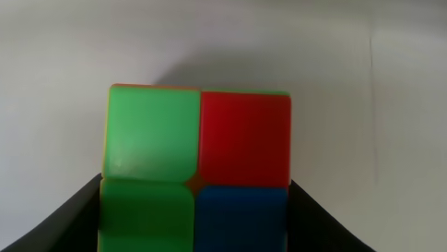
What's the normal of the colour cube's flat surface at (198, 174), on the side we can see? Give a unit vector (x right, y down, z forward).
x=0.11, y=0.03, z=-0.99

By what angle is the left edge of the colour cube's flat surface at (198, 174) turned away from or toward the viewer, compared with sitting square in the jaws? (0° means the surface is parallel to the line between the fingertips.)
Toward by 1 deg

